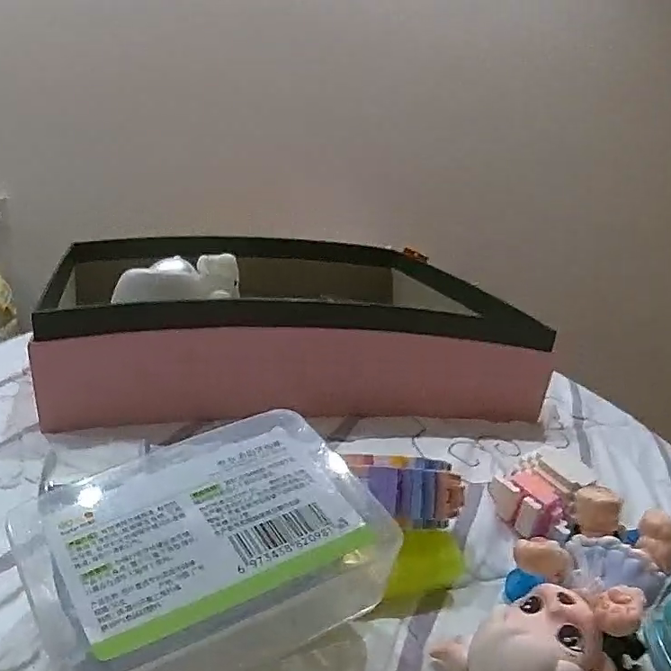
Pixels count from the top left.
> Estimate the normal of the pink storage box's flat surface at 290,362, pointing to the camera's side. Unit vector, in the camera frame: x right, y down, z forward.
(0.34, 0.25, -0.91)
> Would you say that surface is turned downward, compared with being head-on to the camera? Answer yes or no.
Yes
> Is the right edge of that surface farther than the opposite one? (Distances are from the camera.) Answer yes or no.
Yes
